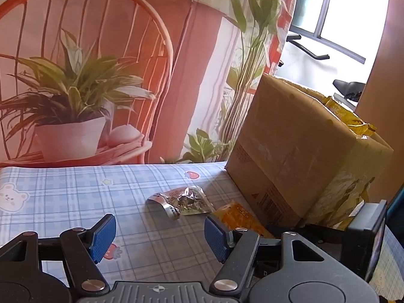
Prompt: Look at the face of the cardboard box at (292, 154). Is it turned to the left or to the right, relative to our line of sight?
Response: to the left

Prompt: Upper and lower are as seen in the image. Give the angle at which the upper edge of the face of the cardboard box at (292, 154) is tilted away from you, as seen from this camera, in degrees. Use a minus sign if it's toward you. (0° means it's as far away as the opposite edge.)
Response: 1

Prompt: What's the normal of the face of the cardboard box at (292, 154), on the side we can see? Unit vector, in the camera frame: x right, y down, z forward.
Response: [-0.86, -0.01, -0.50]

